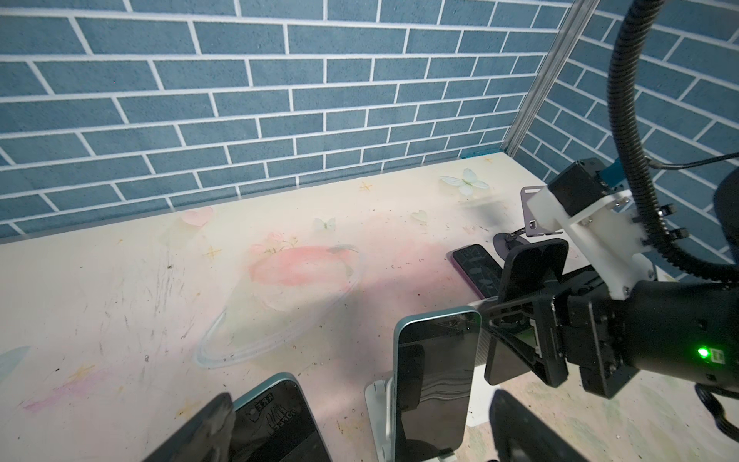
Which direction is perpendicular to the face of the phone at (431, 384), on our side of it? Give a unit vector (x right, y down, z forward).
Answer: [0.29, 0.27, -0.92]
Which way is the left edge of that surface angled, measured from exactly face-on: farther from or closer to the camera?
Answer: Closer.
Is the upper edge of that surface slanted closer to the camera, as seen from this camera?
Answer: Yes.
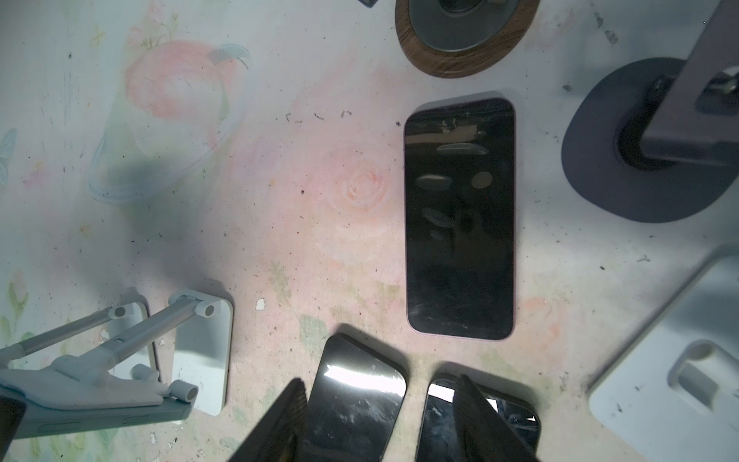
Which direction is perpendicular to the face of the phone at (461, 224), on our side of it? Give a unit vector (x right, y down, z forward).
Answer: [-0.36, 0.02, -0.93]
